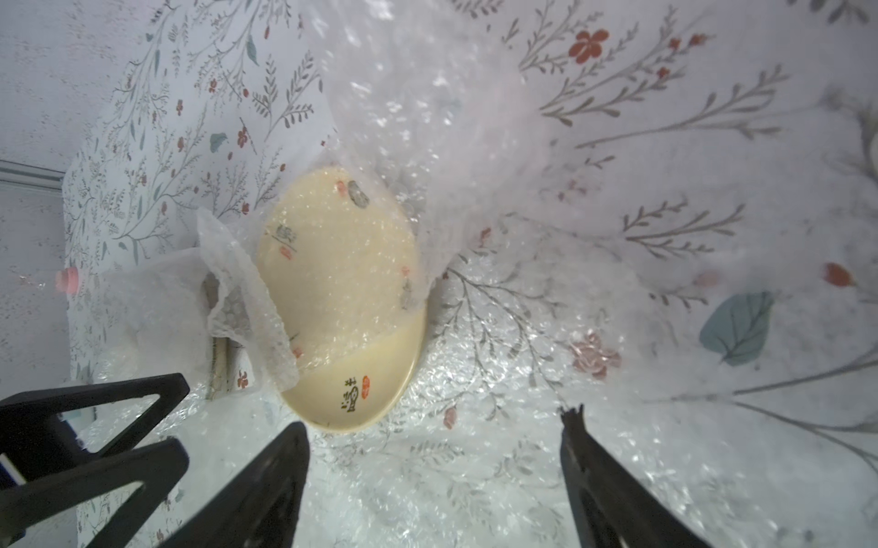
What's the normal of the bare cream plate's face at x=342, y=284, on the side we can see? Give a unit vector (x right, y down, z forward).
[-0.47, 0.00, -0.88]
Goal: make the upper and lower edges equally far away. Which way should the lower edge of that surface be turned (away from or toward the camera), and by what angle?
Turn it 2° toward the camera.
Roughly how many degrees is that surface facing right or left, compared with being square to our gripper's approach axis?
31° left.
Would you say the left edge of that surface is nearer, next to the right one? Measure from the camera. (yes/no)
No.
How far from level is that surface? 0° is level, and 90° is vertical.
2°.
